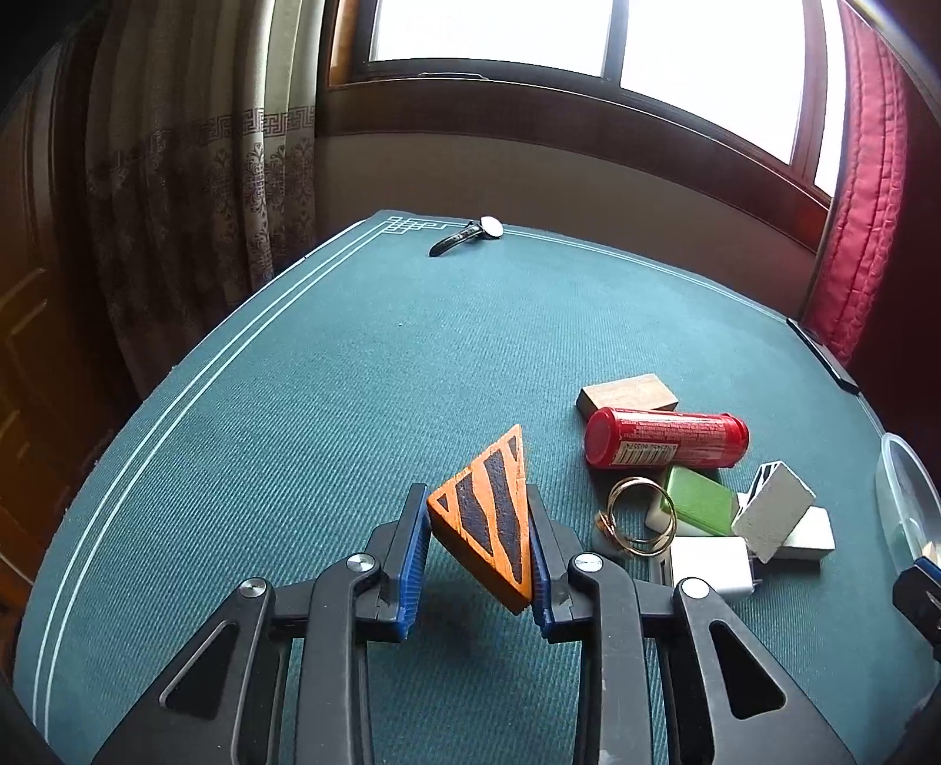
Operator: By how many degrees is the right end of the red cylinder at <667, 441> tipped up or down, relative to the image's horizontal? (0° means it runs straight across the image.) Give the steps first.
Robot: Ends: right <749, 443>; left <584, 437>
Result: 2° down
